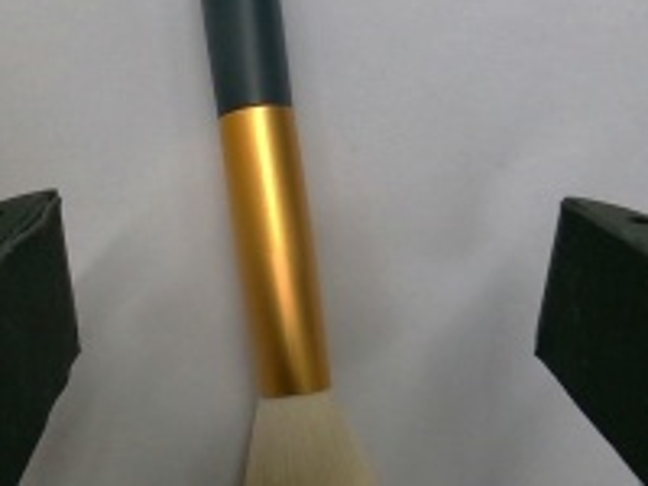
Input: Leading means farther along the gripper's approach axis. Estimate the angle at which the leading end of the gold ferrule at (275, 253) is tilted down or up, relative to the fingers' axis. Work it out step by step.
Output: Ends: upper (254, 107); lower (296, 394)
Axis, lower to upper (right, down, forward): (-0.15, -0.99, 0.07)
Fingers: (-0.07, -0.21, 0.97)
Result: 73 degrees up.
